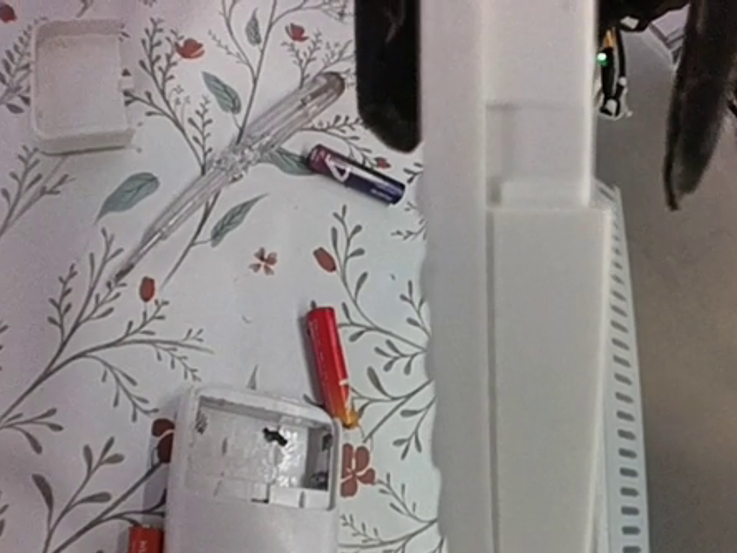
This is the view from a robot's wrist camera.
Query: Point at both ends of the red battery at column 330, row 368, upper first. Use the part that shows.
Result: column 318, row 307 and column 344, row 429
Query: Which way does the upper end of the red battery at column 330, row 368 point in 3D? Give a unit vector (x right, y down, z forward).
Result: (-0.20, -0.92, 0.33)
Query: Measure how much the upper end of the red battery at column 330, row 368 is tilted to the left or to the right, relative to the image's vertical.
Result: To the left by 12°
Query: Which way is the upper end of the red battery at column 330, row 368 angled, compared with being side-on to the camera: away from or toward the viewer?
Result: Away from the viewer
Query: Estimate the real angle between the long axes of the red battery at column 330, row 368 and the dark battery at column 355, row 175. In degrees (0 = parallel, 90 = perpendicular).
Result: 71°
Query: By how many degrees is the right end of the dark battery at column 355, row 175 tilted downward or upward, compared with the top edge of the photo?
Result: Downward by 25°
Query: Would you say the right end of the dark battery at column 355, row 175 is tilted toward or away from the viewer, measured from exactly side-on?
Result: Away from the viewer
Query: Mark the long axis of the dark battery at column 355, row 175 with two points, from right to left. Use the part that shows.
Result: column 402, row 197 and column 309, row 154
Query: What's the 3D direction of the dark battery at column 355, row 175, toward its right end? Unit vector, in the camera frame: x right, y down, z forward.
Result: (0.85, 0.33, 0.42)
